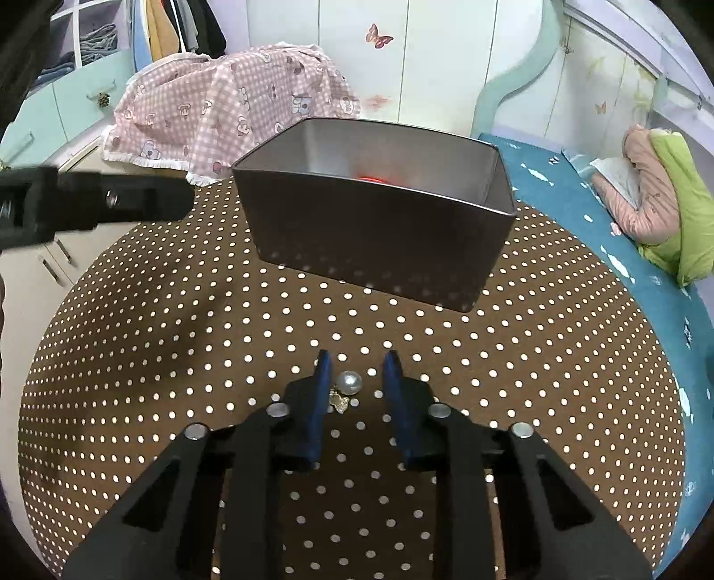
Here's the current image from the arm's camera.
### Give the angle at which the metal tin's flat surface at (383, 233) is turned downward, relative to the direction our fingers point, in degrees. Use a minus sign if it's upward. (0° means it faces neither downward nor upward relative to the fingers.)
36

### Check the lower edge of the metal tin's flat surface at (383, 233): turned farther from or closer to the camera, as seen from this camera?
farther

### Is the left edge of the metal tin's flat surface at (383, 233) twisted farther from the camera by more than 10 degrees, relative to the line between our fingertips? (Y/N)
Y

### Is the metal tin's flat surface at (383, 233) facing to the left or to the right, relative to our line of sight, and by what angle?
left by 18 degrees

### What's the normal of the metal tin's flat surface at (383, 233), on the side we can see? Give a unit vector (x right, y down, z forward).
x=-0.32, y=0.74, z=-0.59

